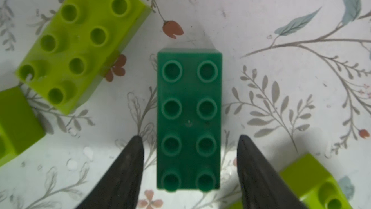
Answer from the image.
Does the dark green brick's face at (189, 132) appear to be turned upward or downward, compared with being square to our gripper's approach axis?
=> Up.
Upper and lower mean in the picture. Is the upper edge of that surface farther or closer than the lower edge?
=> Closer.
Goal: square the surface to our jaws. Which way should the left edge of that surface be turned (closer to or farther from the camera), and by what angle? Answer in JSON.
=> {"turn": "farther", "degrees": 1}
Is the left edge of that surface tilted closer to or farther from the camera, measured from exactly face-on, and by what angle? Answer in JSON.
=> {"direction": "none", "degrees": 0}
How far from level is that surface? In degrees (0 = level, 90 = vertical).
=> 1°.
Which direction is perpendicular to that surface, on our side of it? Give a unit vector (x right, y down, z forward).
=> [-0.02, 0.33, -0.94]
